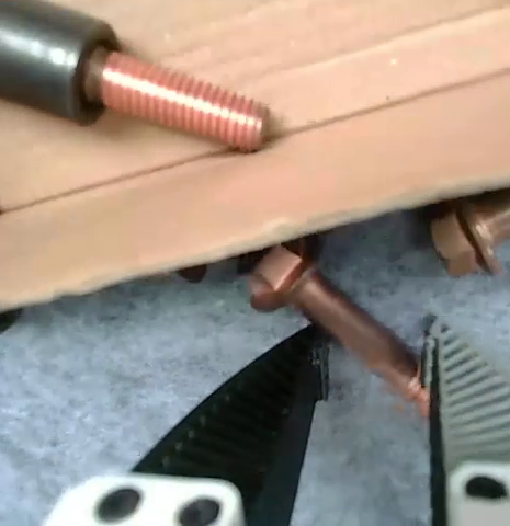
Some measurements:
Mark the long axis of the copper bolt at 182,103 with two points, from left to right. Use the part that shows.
86,69 and 266,132
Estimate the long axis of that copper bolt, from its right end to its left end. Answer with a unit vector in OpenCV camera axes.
(-0.95, -0.31, 0.07)
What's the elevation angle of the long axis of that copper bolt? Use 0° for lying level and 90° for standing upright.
0°
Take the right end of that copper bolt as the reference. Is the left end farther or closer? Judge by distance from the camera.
farther
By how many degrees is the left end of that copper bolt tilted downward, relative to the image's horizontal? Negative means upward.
-19
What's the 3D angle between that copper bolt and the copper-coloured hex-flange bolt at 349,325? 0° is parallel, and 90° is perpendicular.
22°
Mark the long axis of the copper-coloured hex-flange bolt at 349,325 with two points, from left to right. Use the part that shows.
262,257 and 439,395
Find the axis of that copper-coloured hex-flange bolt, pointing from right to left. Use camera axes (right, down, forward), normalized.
(-0.78, -0.62, -0.08)
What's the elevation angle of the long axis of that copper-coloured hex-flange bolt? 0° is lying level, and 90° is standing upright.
3°
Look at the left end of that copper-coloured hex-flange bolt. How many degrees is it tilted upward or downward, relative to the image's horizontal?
38° upward
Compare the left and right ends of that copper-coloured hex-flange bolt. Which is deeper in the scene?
the right end
